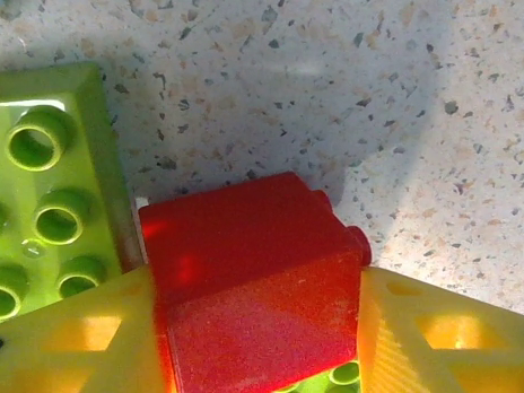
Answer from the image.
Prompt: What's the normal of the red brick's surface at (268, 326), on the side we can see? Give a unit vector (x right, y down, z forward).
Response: [0.31, 0.45, -0.84]

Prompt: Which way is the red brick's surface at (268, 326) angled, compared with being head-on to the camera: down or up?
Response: Down.

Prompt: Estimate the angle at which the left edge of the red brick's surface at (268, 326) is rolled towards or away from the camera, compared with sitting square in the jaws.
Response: 18° towards.

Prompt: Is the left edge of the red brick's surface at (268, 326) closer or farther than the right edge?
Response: Closer.

